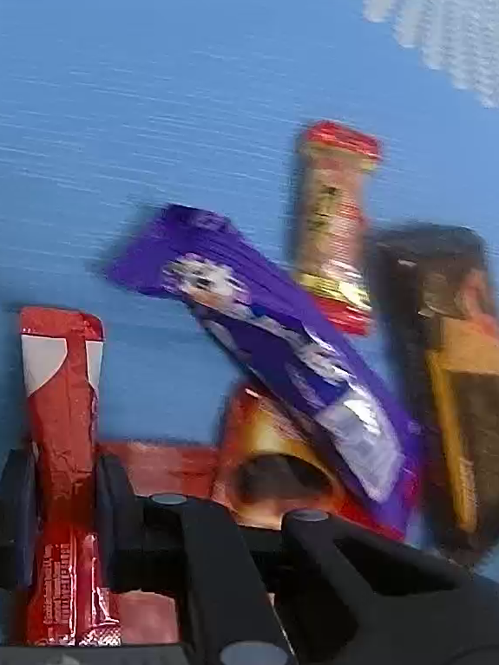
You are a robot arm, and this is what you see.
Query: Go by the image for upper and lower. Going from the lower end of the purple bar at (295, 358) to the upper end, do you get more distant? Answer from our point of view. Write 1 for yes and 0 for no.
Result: 0
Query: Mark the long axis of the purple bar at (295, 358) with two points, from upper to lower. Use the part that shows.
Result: (156, 206) and (426, 514)
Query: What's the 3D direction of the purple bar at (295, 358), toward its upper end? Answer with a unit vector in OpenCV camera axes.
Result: x=-0.67, y=-0.73, z=-0.14
